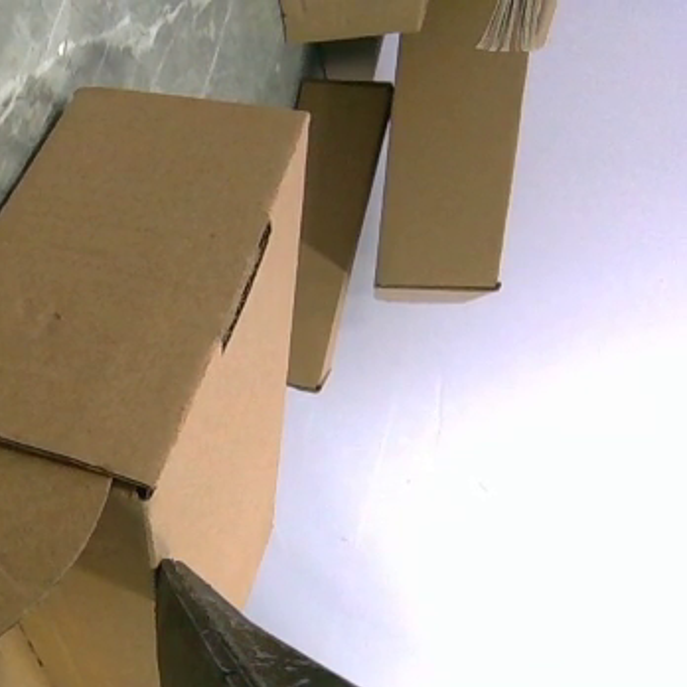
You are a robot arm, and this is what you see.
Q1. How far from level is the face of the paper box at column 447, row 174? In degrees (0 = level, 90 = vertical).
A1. 83 degrees

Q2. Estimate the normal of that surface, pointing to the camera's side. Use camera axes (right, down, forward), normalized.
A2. (-0.16, 0.02, -0.99)

